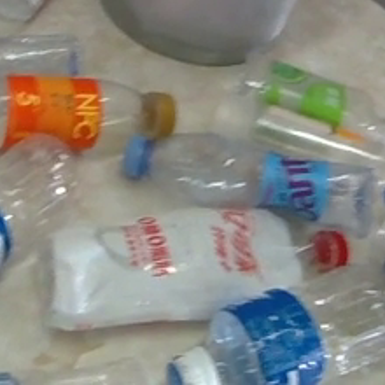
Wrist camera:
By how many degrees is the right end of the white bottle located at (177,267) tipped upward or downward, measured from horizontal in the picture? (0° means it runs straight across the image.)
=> 12 degrees up
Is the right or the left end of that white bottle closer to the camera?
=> left
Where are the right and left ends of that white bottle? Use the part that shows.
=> (307,239) and (44,295)
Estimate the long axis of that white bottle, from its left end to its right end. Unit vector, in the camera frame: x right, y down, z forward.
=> (0.88, -0.14, 0.46)
